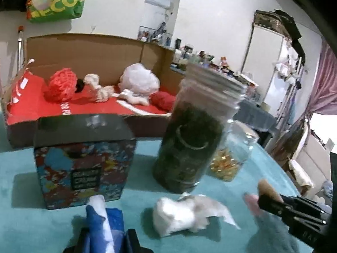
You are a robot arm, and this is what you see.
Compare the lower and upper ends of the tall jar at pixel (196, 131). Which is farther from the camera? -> Lower
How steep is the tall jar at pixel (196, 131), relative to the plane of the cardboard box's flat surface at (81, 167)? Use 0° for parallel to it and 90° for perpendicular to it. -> 2 deg
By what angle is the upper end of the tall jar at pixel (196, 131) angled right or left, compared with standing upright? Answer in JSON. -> {"direction": "right", "degrees": 1}
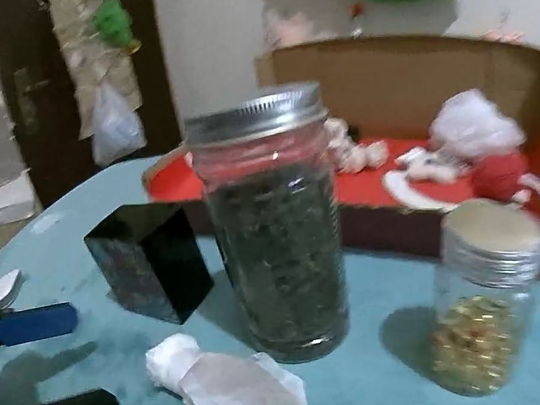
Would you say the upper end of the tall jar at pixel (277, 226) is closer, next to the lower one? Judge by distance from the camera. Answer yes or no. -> Yes
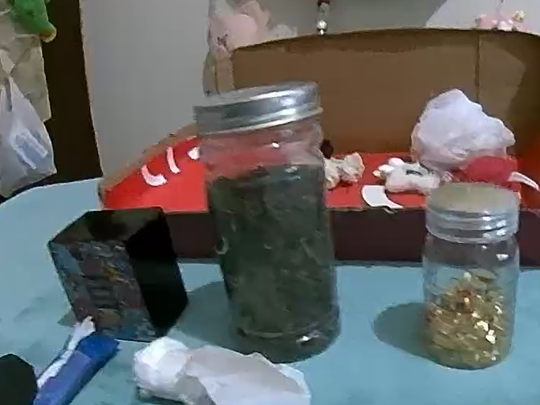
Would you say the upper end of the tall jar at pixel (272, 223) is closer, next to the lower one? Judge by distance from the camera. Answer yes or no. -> Yes
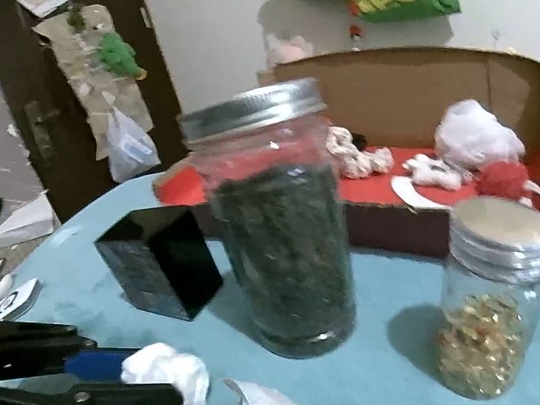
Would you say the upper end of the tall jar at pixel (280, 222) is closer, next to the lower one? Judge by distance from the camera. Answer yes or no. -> Yes
